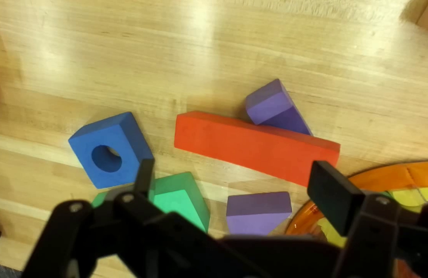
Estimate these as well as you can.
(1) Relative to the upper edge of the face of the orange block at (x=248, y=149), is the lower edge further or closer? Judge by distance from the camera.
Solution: further
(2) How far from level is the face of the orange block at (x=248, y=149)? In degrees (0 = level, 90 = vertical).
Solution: 18 degrees
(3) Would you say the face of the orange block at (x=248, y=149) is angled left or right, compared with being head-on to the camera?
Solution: left
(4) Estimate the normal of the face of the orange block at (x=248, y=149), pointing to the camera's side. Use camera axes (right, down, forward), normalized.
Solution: (-0.37, 0.32, -0.87)
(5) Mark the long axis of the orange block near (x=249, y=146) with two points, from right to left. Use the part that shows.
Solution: (x=335, y=169) and (x=175, y=125)
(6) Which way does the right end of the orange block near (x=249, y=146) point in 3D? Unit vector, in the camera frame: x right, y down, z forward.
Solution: (0.92, 0.26, -0.30)
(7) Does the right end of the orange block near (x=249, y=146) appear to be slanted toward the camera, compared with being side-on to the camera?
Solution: yes
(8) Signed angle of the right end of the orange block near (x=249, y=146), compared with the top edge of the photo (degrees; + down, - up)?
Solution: 15
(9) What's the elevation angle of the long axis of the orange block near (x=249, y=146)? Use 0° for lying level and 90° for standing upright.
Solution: 17 degrees
